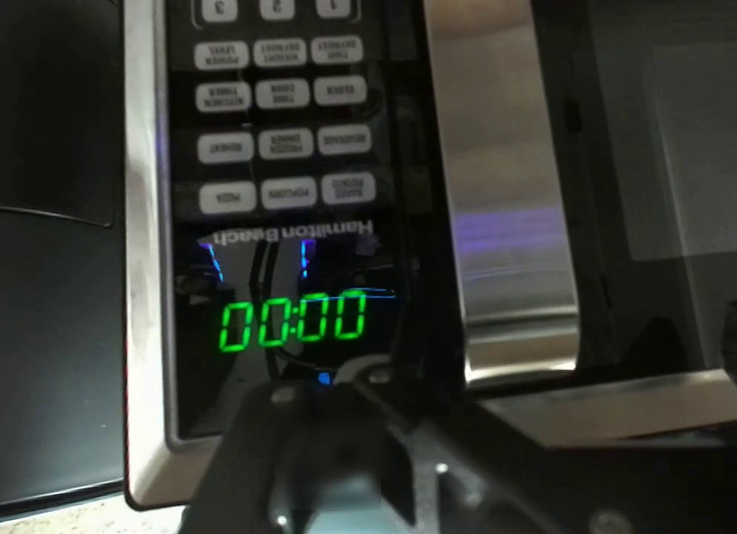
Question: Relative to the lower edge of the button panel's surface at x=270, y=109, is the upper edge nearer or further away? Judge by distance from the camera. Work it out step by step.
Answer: Normal (right, down, forward): (-0.09, -0.19, -0.98)
Result: further away

